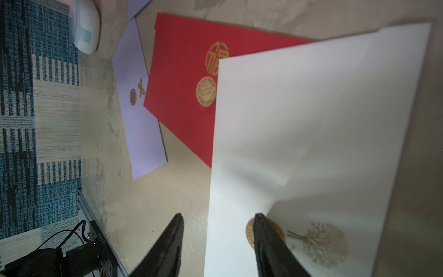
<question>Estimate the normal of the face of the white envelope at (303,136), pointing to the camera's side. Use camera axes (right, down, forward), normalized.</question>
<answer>x=-0.61, y=0.08, z=-0.79</answer>
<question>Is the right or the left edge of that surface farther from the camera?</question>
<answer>Left.</answer>
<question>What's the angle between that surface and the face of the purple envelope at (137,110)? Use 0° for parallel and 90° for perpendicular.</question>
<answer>2°.</answer>
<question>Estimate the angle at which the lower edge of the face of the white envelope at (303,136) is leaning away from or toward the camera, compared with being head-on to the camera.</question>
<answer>4° away.</answer>
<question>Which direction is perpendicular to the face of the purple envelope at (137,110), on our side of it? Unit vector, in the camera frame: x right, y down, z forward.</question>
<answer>x=-0.63, y=0.05, z=-0.78</answer>
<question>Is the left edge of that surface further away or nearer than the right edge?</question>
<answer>Further away.</answer>
